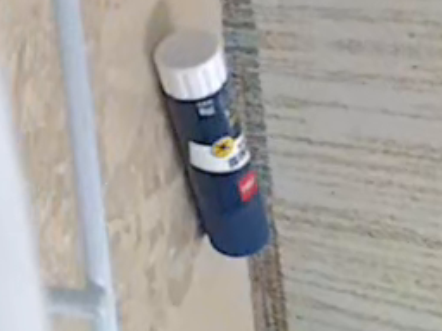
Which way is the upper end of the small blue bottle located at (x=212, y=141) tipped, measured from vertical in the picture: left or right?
Left

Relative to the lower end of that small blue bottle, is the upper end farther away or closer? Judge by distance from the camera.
Closer

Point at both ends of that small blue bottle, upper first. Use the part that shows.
(x=183, y=30) and (x=242, y=257)

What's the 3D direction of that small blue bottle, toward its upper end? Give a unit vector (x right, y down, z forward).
(-0.17, -0.74, -0.65)

